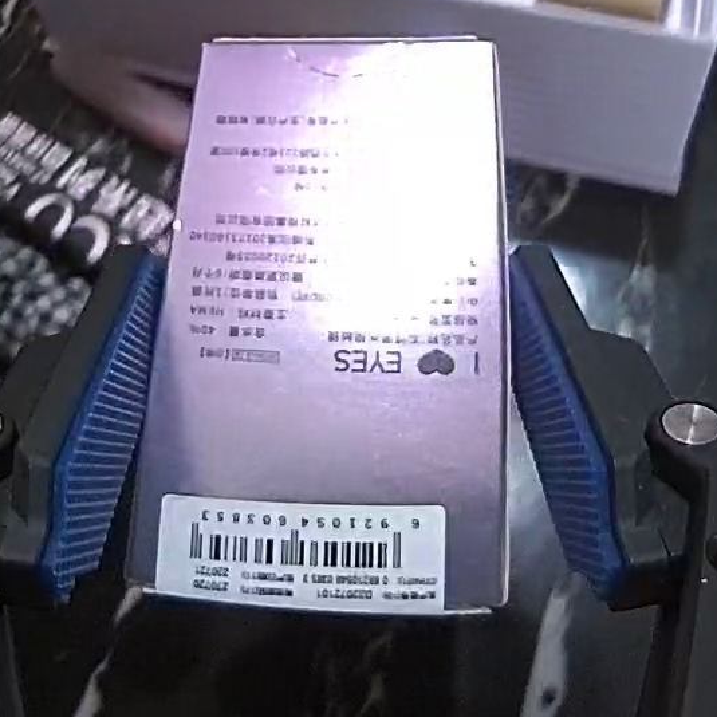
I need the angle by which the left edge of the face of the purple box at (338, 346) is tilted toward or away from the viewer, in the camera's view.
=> Away from the viewer by 5°.
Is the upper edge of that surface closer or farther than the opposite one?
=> Farther.
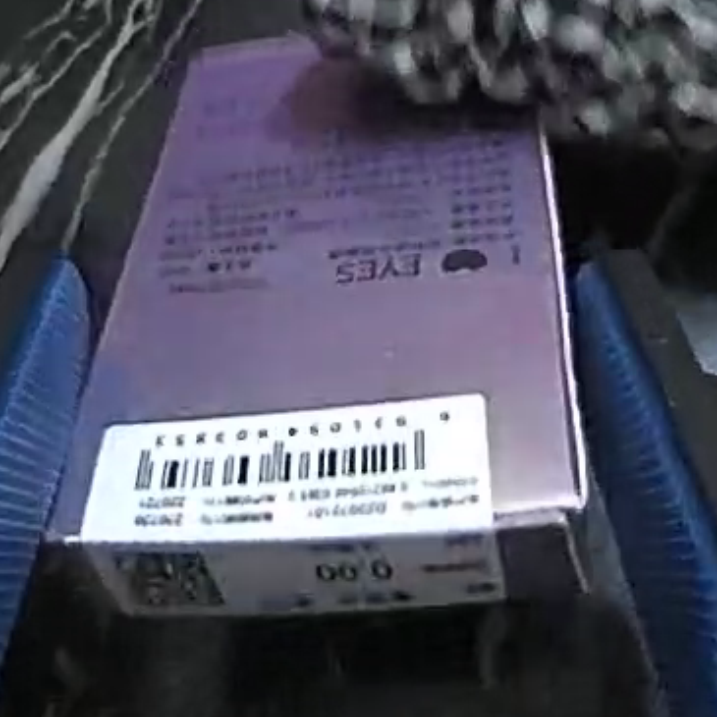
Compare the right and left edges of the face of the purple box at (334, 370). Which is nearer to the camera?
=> The right edge.
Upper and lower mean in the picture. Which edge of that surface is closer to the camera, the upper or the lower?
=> The lower edge.
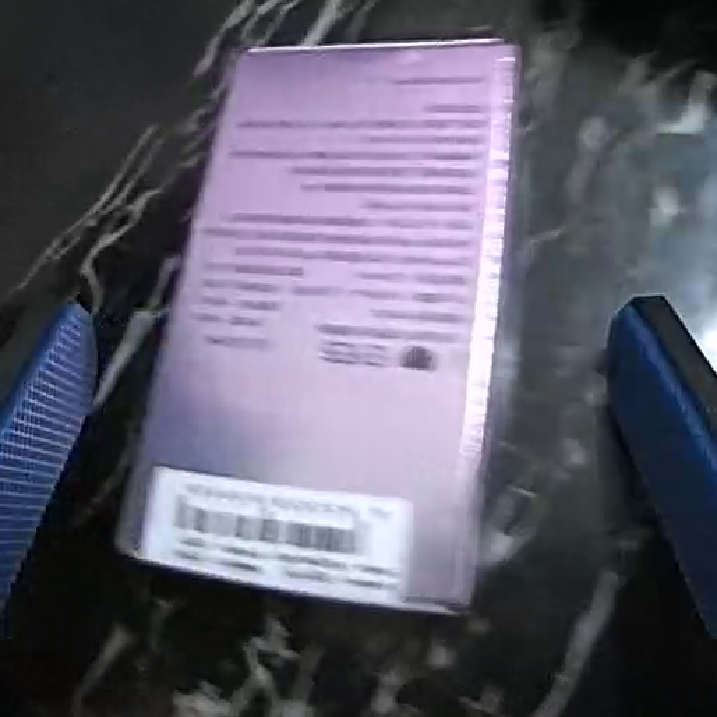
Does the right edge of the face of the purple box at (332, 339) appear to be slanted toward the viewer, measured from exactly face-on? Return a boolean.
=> True
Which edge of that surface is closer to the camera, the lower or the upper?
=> The lower edge.
